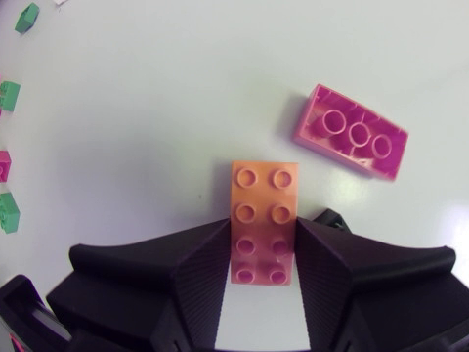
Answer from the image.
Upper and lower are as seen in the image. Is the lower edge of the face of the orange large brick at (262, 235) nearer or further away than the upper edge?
Further away.

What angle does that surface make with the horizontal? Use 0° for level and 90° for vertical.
4°.

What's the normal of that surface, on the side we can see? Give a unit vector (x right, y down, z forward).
x=-0.12, y=0.11, z=-0.99

